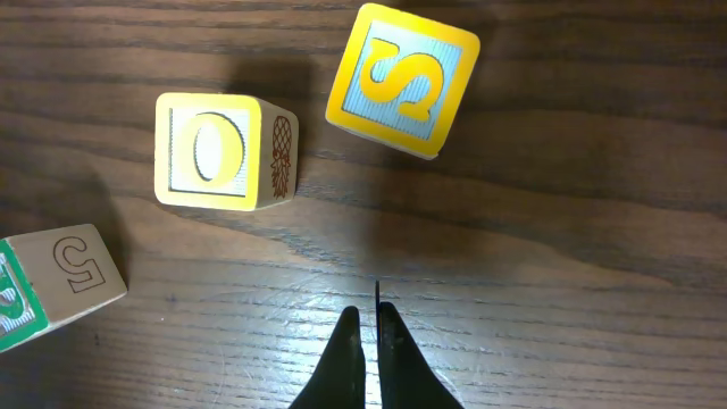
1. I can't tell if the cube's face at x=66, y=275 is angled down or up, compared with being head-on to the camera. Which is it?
up
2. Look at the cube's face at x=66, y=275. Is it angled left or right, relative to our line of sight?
right
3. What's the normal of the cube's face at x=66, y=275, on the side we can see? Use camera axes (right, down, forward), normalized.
(0.89, -0.42, -0.19)
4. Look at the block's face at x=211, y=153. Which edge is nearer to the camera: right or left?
the right edge
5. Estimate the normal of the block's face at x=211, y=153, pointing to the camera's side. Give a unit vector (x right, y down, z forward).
(-0.15, 0.12, -0.98)
